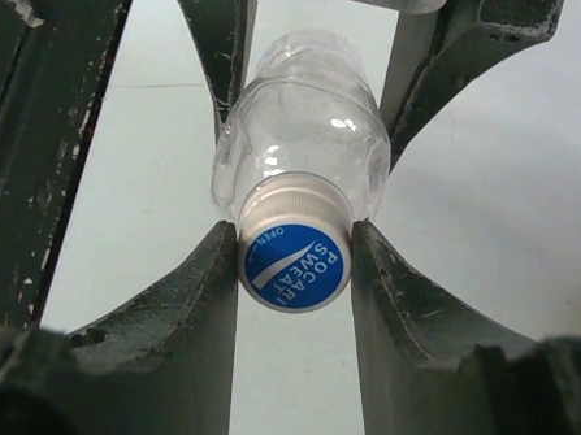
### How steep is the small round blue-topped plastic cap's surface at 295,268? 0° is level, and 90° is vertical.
37 degrees

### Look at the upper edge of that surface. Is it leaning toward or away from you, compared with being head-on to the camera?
toward me

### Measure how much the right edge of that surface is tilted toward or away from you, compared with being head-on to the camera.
0 degrees

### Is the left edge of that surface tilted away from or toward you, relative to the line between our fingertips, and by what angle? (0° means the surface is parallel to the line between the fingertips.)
1 degree toward me

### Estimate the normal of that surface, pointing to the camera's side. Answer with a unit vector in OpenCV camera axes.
(-0.01, 0.35, -0.94)

